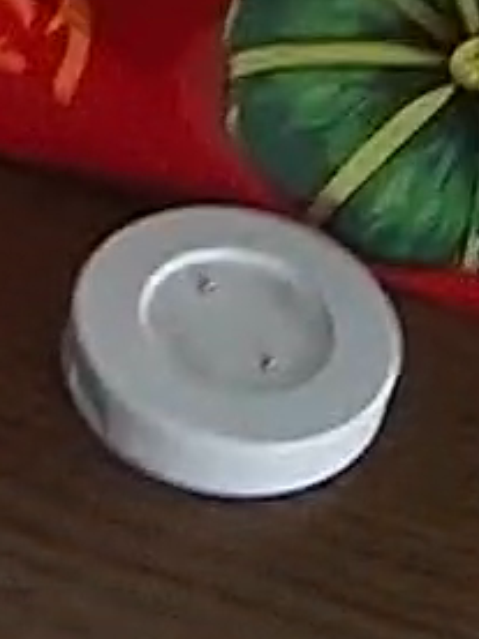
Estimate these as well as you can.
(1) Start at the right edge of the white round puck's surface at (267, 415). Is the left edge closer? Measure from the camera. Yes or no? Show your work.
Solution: Normal (right, down, forward): [0.20, -0.63, -0.75]
Result: yes
